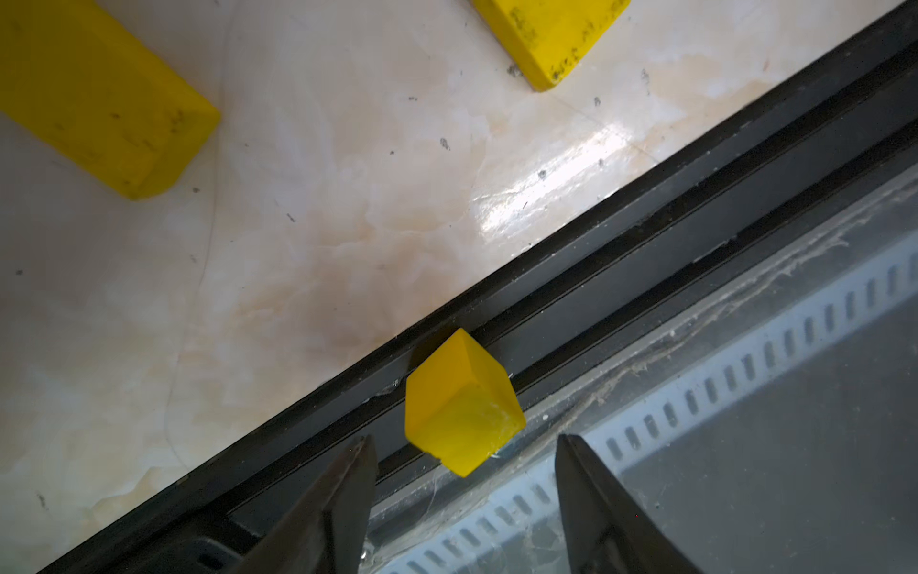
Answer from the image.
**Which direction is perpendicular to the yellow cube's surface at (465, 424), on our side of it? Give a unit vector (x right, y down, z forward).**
x=0.08, y=0.41, z=-0.91

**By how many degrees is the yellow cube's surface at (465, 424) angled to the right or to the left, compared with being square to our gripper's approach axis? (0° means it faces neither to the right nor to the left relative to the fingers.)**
Right by 5 degrees.

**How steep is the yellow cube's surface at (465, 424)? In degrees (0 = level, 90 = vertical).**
4 degrees.

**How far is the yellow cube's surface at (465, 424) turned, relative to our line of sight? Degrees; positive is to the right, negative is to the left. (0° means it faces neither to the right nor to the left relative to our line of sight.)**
8

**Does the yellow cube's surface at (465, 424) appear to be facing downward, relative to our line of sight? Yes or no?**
Yes.

